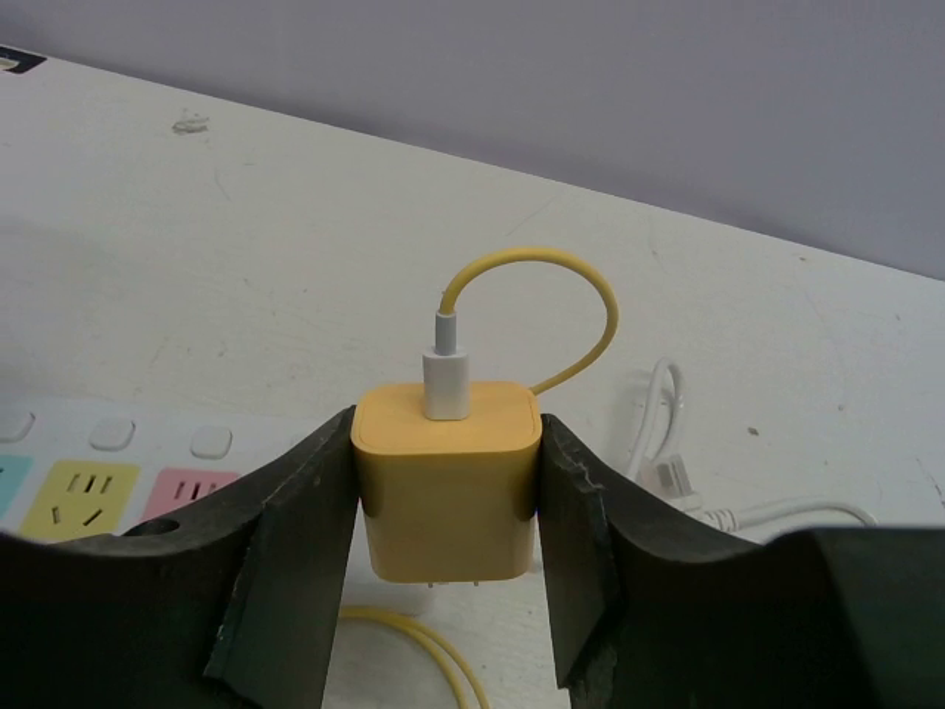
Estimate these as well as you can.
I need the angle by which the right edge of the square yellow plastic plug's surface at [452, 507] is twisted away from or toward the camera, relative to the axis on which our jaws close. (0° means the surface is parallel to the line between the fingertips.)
Away from the camera by 1 deg
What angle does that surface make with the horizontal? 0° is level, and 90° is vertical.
71 deg
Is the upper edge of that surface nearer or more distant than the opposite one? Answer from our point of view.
Nearer
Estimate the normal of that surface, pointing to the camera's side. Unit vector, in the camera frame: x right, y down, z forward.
x=0.01, y=0.50, z=-0.86
